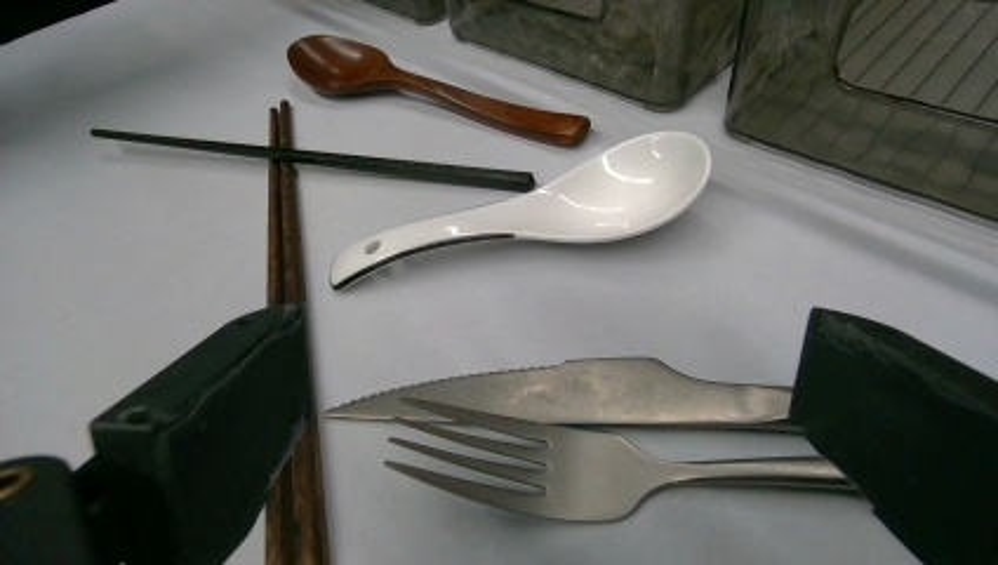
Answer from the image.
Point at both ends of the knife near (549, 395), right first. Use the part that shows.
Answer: (790, 394) and (327, 395)
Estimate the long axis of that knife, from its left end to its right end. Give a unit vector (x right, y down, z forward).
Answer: x=0.98, y=-0.05, z=-0.21
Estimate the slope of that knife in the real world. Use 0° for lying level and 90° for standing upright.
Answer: 1°
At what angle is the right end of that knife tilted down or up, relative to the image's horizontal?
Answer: 0°
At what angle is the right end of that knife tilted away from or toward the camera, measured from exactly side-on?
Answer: 8° toward
